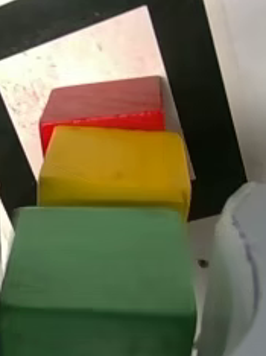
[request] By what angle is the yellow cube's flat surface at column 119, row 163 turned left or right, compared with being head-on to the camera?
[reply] 4° right
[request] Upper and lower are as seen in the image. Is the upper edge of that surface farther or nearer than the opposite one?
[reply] Farther
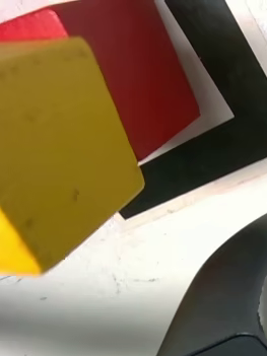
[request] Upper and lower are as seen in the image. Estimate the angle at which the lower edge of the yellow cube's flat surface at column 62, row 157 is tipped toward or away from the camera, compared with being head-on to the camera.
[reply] 6° toward
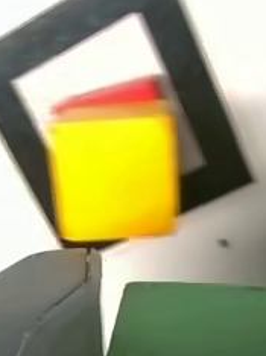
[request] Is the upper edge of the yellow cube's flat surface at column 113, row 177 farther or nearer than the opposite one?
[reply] Nearer
